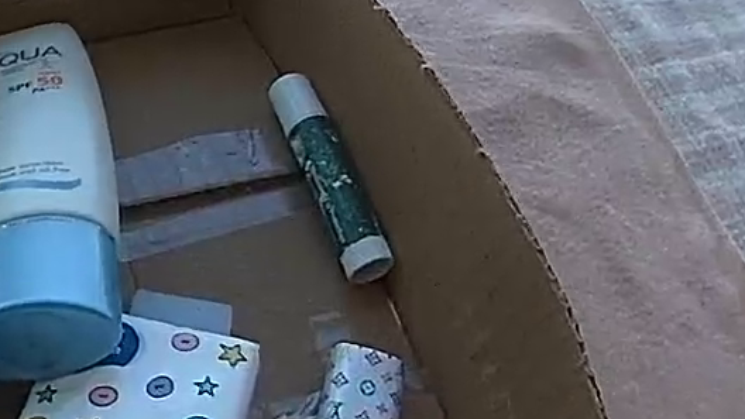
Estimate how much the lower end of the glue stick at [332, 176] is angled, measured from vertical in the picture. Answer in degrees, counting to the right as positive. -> 25
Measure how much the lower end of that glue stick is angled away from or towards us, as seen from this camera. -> towards by 29°
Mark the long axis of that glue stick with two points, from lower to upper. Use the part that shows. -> [377, 280] and [280, 75]
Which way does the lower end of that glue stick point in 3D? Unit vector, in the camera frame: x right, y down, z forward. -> x=0.40, y=0.81, z=-0.43
